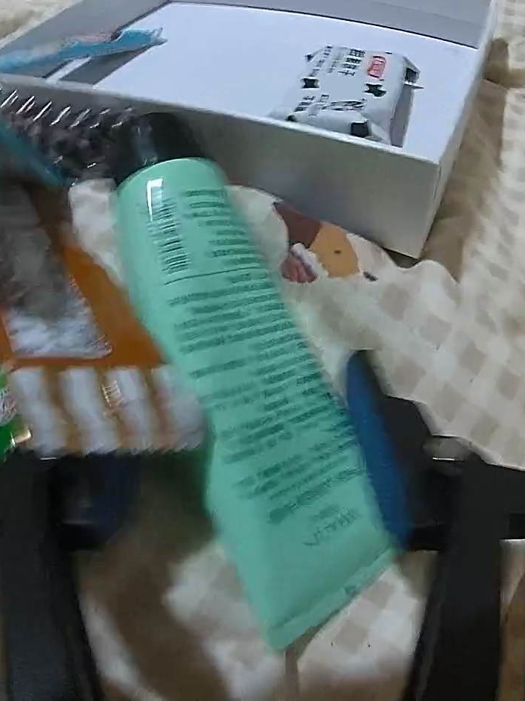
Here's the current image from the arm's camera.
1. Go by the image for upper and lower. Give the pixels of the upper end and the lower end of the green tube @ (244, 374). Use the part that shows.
(144, 116) and (355, 622)
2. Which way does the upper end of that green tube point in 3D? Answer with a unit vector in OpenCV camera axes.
(-0.38, -0.88, 0.27)
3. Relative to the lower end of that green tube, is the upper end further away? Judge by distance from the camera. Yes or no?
Yes
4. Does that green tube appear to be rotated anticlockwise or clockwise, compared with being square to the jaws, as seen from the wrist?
Anticlockwise
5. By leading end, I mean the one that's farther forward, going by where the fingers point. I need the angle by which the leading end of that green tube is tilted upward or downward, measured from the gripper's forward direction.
Up by 44 degrees
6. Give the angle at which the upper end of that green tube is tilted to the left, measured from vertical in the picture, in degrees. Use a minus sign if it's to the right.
23
